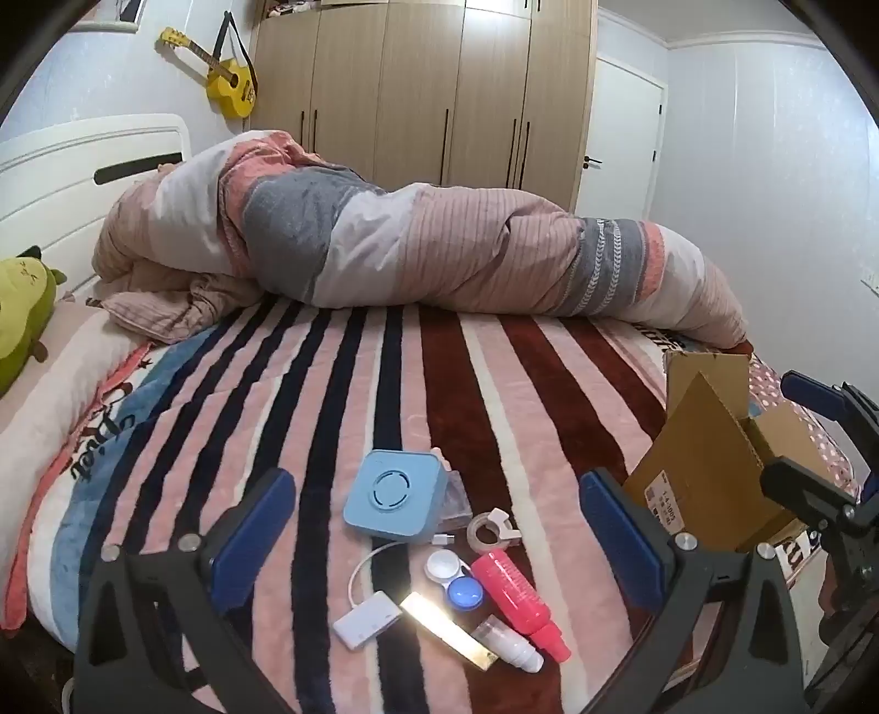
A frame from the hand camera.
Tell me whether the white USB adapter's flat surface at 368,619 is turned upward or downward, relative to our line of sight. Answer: up
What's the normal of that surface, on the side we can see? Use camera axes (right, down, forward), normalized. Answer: [0.03, -0.82, -0.57]
